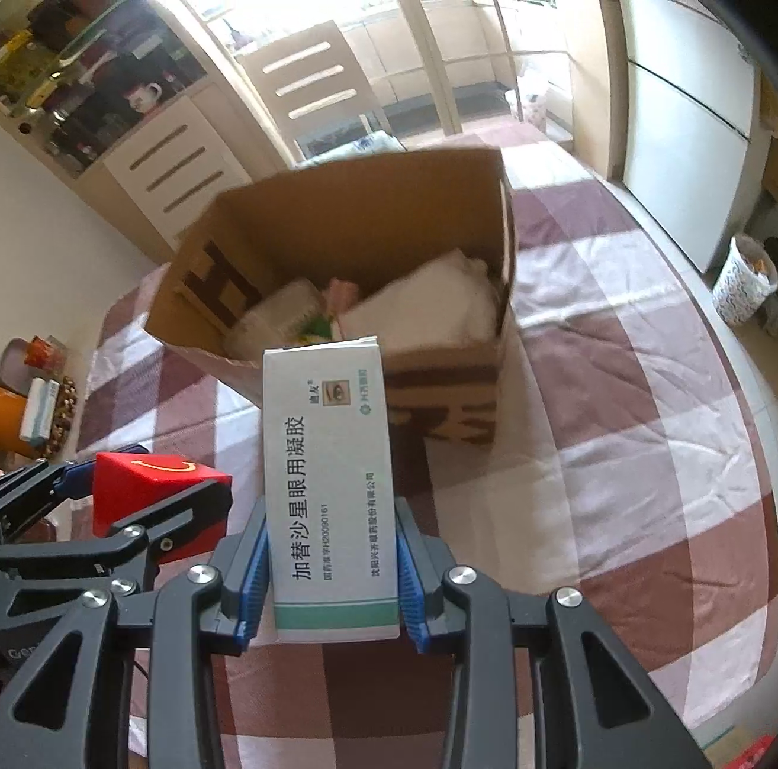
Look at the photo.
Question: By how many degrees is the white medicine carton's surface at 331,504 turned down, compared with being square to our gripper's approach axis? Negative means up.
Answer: -28

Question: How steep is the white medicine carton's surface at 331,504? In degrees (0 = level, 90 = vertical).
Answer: 21°

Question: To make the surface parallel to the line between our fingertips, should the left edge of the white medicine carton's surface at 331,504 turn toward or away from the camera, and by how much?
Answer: turn it 4° toward the camera

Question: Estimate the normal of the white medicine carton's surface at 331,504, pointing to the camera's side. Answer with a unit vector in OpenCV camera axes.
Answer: (0.09, -0.29, -0.95)

